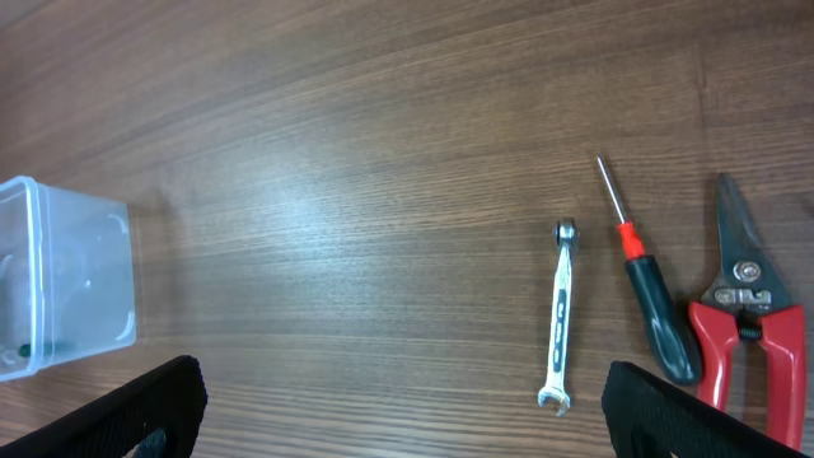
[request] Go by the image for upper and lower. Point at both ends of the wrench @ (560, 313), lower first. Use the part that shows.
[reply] (551, 414) and (568, 219)
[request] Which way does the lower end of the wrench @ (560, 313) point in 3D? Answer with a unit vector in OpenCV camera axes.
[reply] (-0.01, 0.98, 0.18)
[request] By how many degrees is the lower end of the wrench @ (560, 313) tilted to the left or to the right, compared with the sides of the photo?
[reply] To the left by 5°.
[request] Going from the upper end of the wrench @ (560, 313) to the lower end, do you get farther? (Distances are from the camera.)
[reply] Yep.
